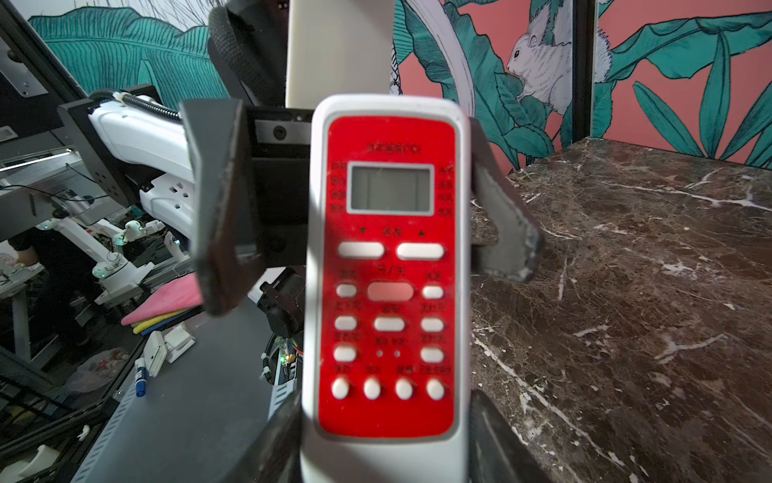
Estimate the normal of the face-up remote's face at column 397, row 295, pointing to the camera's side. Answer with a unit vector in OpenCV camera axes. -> [0.08, -0.10, -0.99]
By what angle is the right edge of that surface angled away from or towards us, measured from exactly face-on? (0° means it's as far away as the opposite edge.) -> 7 degrees away
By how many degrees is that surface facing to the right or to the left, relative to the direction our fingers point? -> 4 degrees right
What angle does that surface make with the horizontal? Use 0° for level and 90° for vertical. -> 56 degrees
